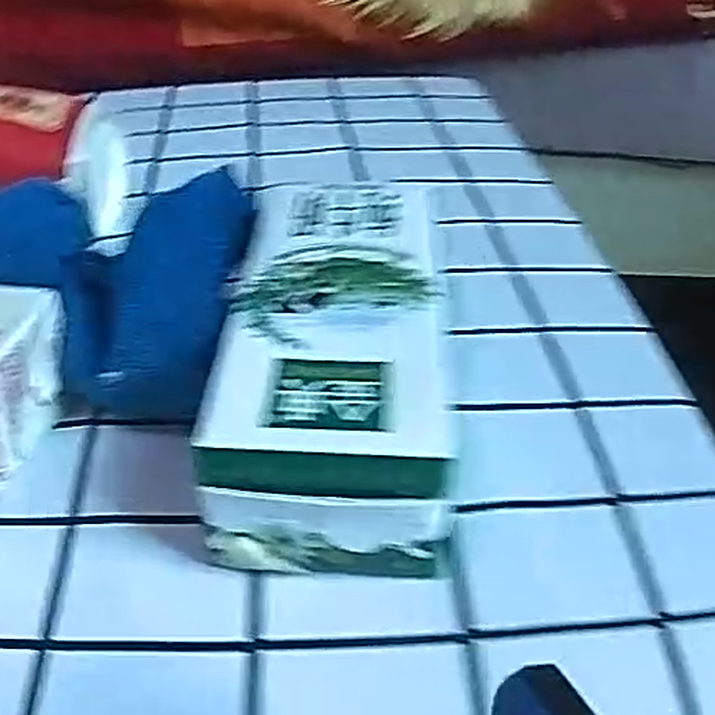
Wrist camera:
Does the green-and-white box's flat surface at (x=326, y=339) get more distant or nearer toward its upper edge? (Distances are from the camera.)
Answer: More distant.
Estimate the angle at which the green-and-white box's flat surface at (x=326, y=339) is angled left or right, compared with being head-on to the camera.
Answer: Left by 2 deg.
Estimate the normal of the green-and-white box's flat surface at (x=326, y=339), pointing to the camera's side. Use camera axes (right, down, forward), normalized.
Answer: [0.01, -0.80, -0.60]
